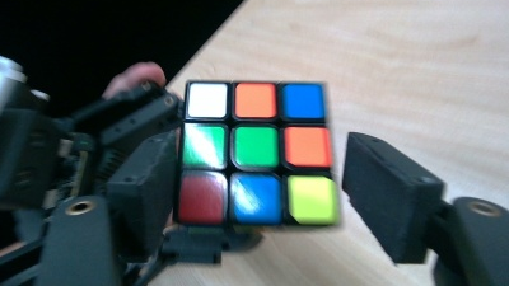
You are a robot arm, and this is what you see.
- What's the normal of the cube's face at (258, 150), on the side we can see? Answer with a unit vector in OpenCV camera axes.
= (0.05, -0.35, -0.94)
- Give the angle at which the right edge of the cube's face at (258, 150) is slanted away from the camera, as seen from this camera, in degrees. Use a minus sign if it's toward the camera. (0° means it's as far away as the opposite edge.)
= 4
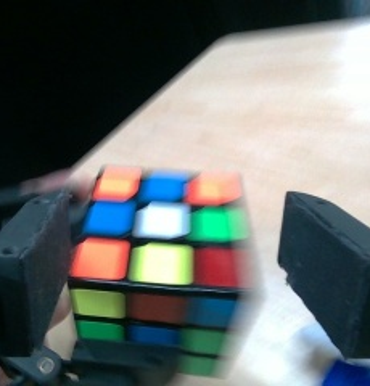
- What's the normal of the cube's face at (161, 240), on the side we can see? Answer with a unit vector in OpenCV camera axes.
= (0.12, -0.73, -0.67)
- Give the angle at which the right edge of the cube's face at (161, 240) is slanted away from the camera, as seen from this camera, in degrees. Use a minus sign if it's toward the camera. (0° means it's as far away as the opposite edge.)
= 6
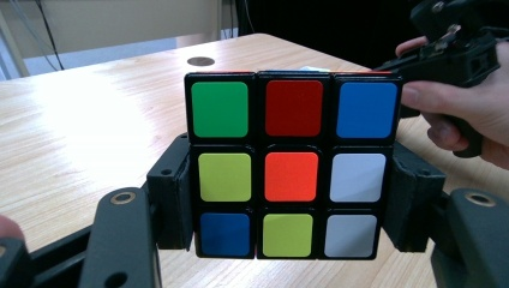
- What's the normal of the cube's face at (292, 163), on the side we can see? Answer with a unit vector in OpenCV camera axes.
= (-0.04, 0.20, -0.98)
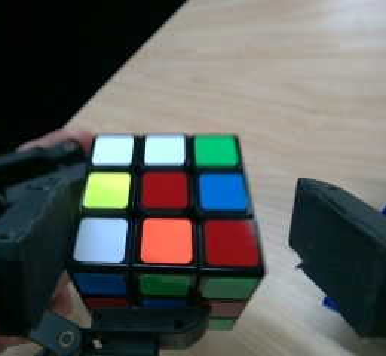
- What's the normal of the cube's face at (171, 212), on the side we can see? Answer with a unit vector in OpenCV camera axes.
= (0.07, -0.61, -0.79)
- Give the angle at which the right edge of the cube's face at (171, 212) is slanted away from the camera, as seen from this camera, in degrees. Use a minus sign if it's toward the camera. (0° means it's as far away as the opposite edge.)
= 1
